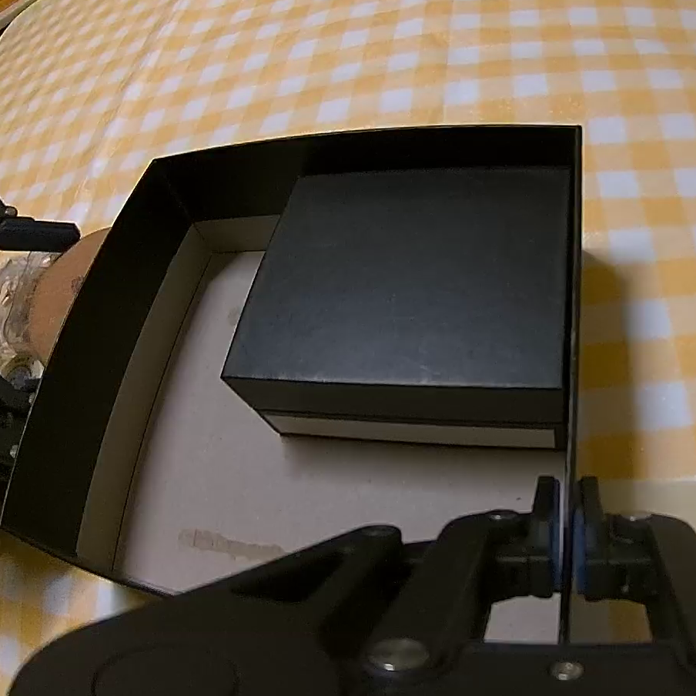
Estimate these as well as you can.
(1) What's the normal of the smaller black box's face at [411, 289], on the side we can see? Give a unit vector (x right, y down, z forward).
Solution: (-0.34, -0.48, -0.80)
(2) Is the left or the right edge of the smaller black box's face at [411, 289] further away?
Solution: the left edge
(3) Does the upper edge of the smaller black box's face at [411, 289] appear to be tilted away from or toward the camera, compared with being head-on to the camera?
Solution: away from the camera
